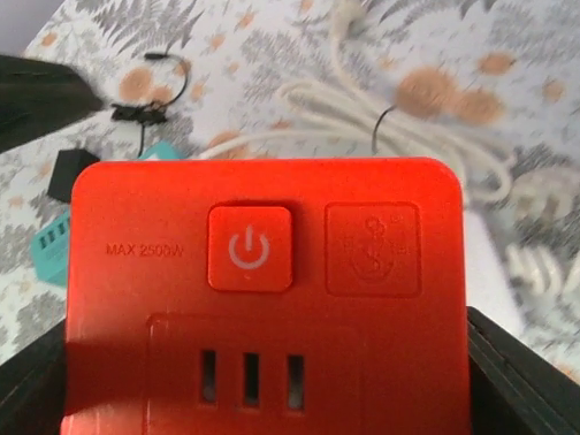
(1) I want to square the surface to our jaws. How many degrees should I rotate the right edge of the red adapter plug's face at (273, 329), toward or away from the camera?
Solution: Turn it 8° away from the camera.
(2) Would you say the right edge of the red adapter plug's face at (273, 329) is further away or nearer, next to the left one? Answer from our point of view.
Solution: Nearer.
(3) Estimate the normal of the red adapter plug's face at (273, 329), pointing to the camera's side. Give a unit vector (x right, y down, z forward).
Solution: (-0.11, -0.02, -0.99)
